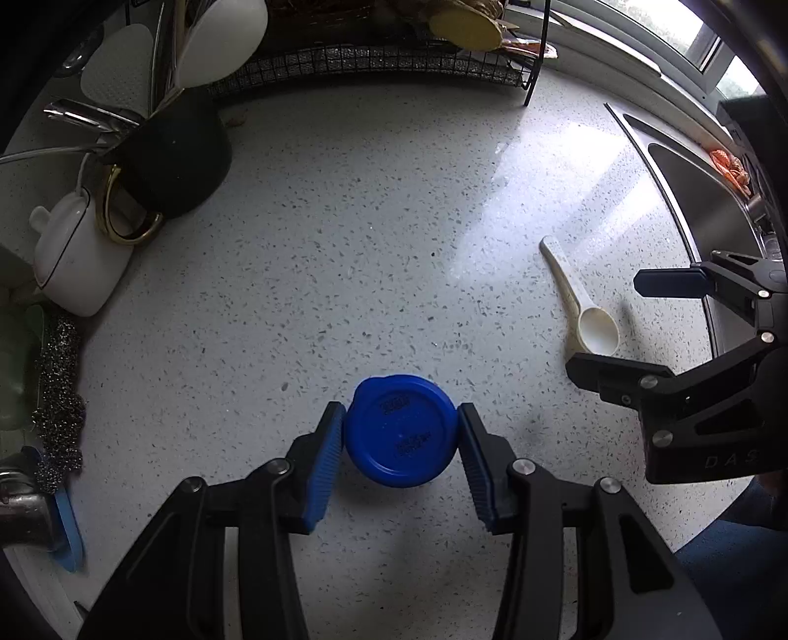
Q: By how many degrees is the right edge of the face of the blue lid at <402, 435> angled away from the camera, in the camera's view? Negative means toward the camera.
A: 2
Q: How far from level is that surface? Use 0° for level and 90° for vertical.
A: 6°
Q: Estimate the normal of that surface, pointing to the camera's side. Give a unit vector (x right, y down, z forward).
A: [0.00, -0.19, -0.98]
